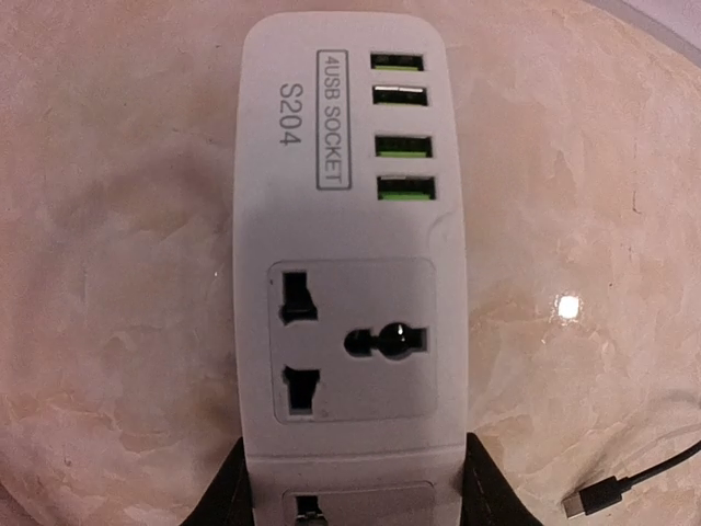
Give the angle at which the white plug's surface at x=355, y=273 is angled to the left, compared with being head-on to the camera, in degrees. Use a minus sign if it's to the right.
-4
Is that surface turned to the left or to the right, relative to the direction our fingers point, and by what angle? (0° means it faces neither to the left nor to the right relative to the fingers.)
Right by 4°.
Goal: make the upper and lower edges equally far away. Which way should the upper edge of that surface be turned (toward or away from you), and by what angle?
Turn it toward me by 2°.
